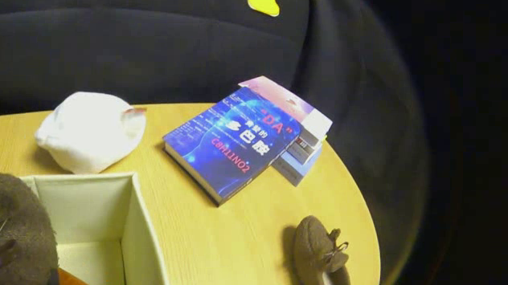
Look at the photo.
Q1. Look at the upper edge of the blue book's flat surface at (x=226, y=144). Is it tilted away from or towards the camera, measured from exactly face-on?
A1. away from the camera

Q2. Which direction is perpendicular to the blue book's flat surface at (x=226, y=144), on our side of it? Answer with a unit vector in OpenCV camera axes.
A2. [0.26, -0.63, -0.73]

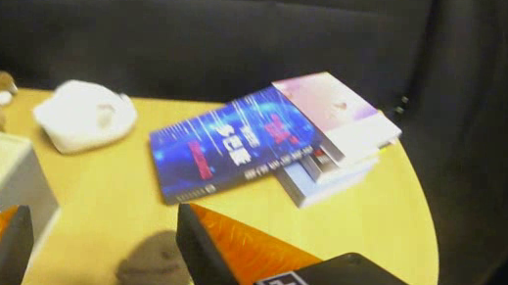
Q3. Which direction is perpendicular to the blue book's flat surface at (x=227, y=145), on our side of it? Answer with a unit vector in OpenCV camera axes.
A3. [-0.09, -0.64, -0.76]

